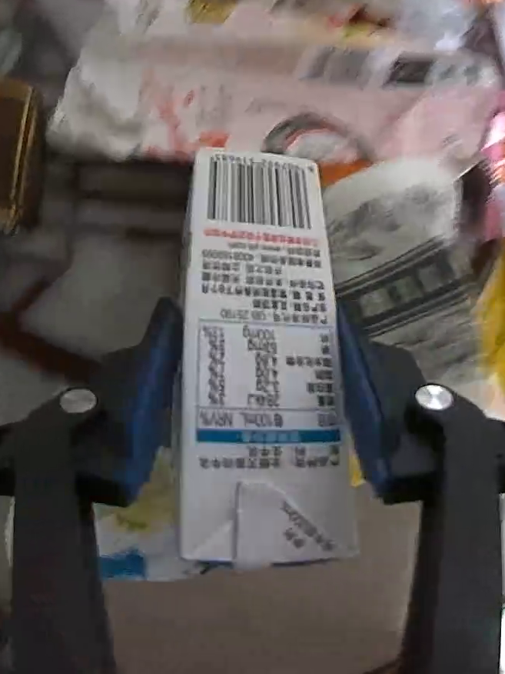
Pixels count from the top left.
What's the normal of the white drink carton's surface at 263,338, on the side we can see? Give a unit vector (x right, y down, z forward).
(0.16, -0.30, -0.94)

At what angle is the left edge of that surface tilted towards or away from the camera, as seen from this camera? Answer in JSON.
{"direction": "towards", "degrees": 11}

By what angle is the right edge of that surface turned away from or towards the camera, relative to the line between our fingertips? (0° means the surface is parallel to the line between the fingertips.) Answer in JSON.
{"direction": "away", "degrees": 9}

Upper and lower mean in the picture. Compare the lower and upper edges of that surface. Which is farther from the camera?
the upper edge

